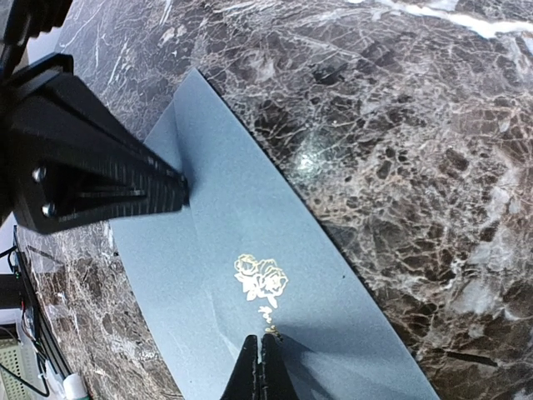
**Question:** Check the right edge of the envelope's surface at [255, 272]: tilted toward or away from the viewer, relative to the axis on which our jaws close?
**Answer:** toward the viewer

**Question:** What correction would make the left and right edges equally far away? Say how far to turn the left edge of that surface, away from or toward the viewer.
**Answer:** turn it 36° toward the viewer

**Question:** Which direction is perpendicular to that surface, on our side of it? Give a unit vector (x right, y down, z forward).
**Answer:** [-0.55, -0.08, -0.83]

